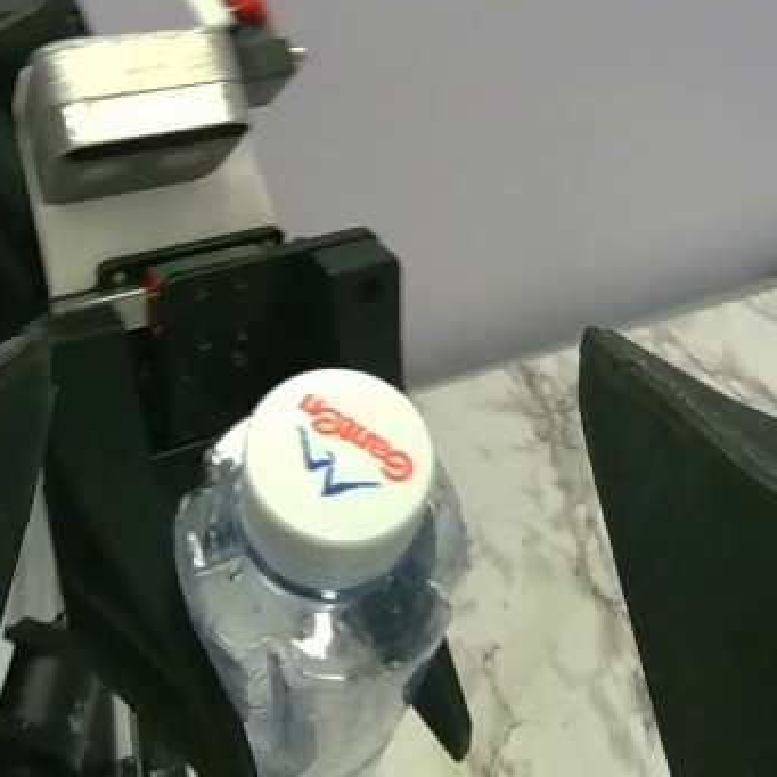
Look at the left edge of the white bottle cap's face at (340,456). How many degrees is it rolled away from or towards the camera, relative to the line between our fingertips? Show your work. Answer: Normal (right, down, forward): (0.17, -0.44, -0.88)
Line between the fingertips: (1.00, -0.02, 0.03)
Result: Towards by 9°
